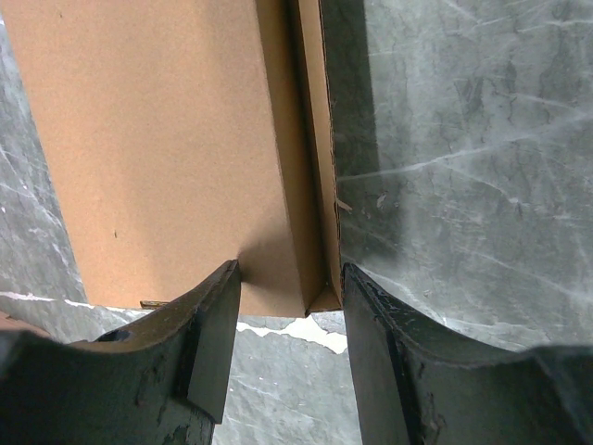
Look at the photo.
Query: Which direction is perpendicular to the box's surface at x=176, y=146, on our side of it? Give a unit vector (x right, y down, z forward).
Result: [-0.39, 0.27, -0.88]
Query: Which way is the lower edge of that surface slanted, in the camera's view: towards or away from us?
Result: Away from us
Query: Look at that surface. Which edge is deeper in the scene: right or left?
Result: The left edge
